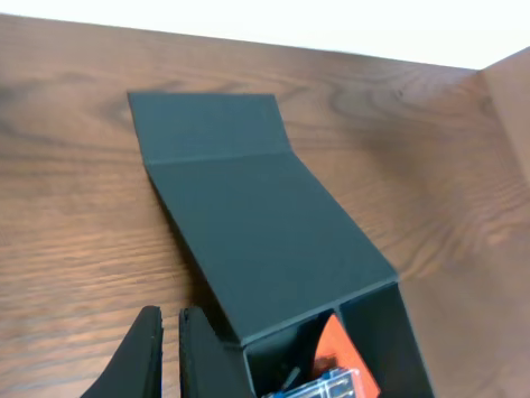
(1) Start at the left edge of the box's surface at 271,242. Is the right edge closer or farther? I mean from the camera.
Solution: farther
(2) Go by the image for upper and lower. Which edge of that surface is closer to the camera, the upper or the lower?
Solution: lower
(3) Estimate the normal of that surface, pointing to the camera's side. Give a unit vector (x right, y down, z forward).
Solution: x=0.41, y=-0.69, z=-0.60
